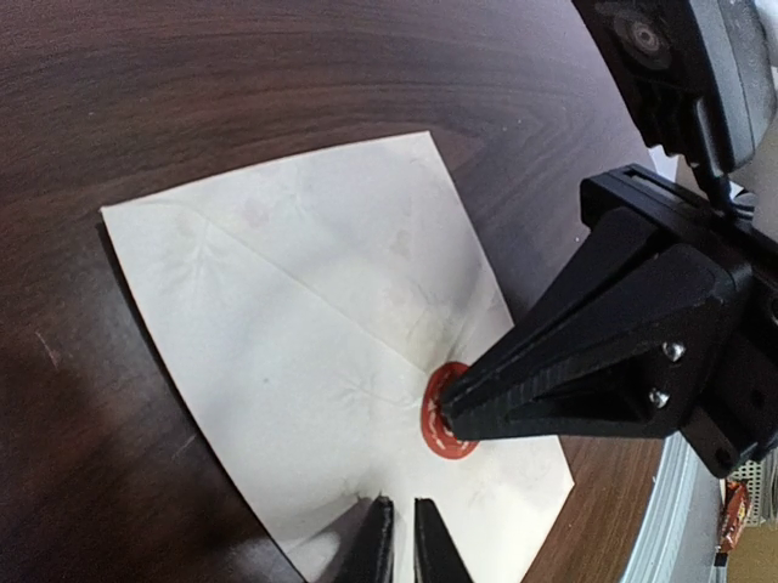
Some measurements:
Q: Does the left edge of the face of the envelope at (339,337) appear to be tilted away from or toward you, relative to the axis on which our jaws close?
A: toward
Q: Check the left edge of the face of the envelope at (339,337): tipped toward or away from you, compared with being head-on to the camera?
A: toward
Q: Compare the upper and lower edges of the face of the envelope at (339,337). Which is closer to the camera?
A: lower
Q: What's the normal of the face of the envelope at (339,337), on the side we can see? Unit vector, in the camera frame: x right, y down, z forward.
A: [0.63, -0.22, -0.74]
